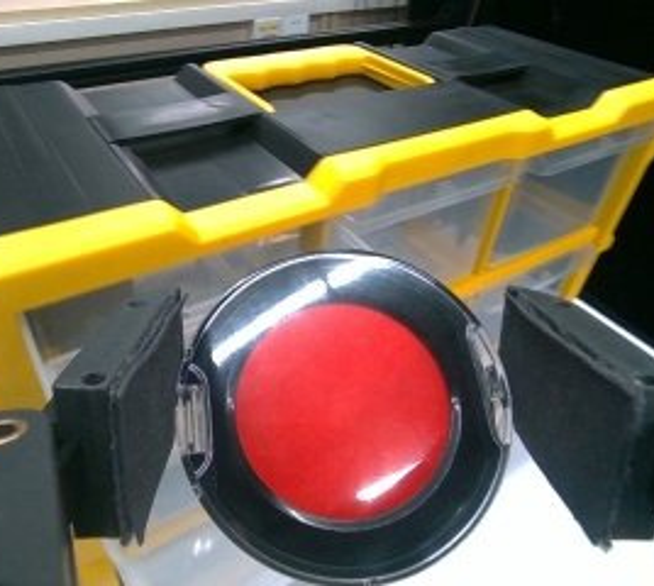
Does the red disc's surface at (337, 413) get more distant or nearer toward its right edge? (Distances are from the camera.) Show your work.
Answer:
Normal (right, down, forward): [0.13, -0.31, -0.94]
Result: more distant
